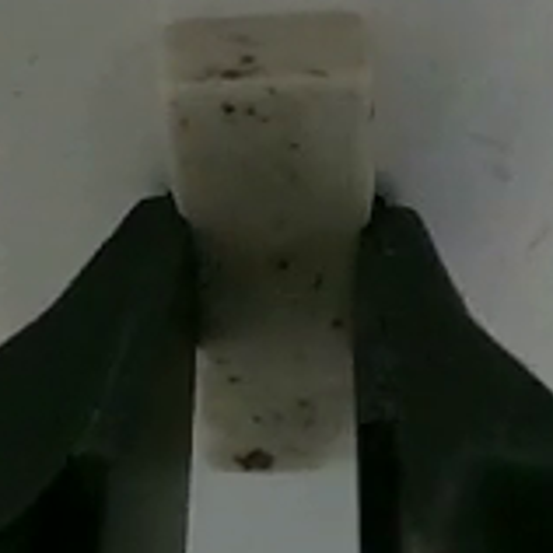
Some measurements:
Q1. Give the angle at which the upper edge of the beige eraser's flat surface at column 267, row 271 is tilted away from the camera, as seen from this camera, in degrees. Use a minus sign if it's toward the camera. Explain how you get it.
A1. Normal (right, down, forward): [0.01, 0.64, -0.77]
Result: -40

